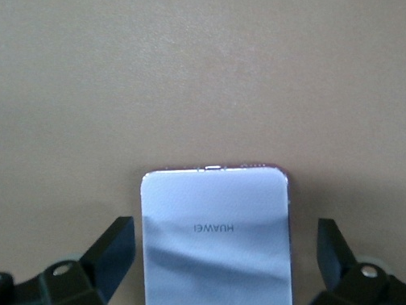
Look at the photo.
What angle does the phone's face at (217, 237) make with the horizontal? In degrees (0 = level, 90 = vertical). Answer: 1 deg
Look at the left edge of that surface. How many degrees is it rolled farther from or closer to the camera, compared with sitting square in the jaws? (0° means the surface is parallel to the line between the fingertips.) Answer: 0 deg
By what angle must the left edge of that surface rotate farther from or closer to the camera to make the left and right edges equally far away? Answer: Turn it closer to the camera by 6 deg
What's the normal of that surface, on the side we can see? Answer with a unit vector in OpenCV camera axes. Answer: [-0.14, 0.06, -0.99]
